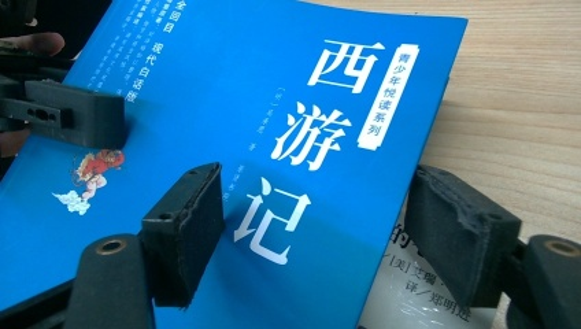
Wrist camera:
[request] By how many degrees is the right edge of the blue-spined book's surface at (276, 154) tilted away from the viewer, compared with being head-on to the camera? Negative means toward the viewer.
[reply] -21
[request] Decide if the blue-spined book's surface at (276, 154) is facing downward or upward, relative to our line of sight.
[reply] Up
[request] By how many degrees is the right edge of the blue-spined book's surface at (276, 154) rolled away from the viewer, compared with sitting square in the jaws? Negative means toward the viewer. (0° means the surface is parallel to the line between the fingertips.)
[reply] -18
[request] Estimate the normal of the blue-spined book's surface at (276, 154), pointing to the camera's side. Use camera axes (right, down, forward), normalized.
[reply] x=-0.30, y=-0.31, z=-0.90
